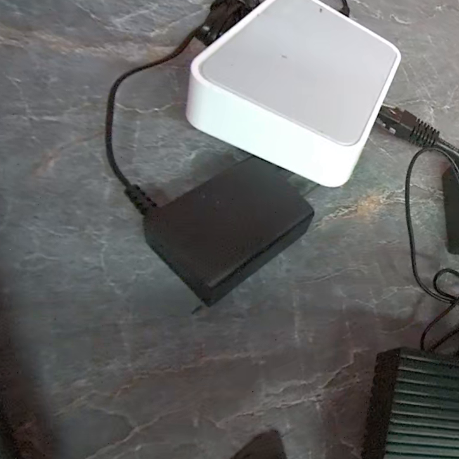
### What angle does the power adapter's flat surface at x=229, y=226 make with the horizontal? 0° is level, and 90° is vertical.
2 deg

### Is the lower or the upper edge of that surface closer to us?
Lower

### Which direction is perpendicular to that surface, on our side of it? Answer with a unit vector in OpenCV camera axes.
[0.07, -0.36, -0.93]

